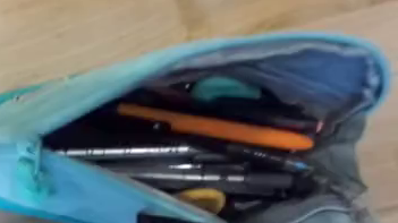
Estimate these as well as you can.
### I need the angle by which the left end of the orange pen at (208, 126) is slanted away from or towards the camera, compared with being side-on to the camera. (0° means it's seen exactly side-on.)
towards by 26°

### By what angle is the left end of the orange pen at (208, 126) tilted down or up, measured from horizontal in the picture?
up by 11°

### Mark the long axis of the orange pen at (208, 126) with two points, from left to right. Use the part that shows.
(117, 107) and (312, 147)

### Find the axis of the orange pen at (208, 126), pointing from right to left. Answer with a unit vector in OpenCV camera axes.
(-0.89, -0.22, -0.39)

